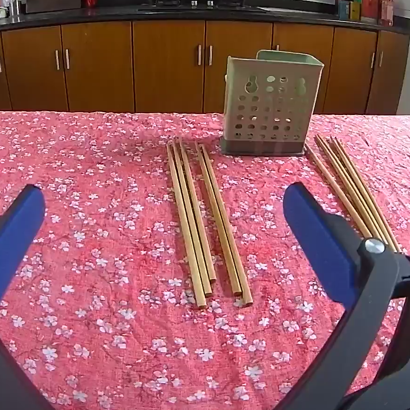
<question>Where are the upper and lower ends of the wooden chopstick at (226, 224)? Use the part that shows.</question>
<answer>(202, 144) and (249, 304)</answer>
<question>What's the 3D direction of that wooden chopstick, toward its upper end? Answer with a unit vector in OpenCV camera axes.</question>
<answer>x=-0.16, y=-0.66, z=0.74</answer>
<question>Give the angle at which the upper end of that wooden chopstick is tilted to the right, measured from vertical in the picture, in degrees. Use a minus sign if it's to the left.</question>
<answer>-17</answer>
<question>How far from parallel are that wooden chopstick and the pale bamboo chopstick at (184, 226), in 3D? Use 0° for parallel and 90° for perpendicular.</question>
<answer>3 deg</answer>
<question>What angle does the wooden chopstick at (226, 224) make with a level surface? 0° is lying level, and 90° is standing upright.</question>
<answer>2 deg</answer>
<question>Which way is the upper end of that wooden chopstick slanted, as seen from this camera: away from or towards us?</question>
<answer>Away</answer>
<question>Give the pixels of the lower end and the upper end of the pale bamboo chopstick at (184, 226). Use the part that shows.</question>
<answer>(202, 307) and (168, 143)</answer>
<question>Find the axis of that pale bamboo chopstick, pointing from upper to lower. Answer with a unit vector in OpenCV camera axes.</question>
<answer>x=0.20, y=0.66, z=-0.73</answer>
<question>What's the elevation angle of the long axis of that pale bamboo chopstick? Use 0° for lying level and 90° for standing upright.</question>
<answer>2 deg</answer>
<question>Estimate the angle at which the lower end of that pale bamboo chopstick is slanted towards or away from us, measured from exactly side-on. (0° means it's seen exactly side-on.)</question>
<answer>49 deg towards</answer>
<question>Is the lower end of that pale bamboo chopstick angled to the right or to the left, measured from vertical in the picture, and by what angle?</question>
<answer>12 deg right</answer>
